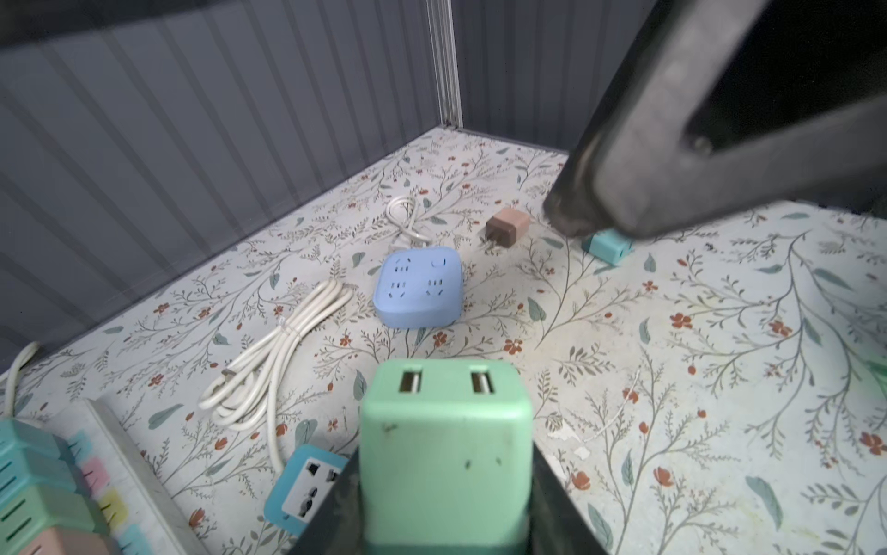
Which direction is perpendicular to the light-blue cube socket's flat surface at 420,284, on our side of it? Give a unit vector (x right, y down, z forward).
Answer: [-0.15, -0.71, -0.69]
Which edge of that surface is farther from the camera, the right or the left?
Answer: Left
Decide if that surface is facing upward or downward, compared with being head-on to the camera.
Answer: Up
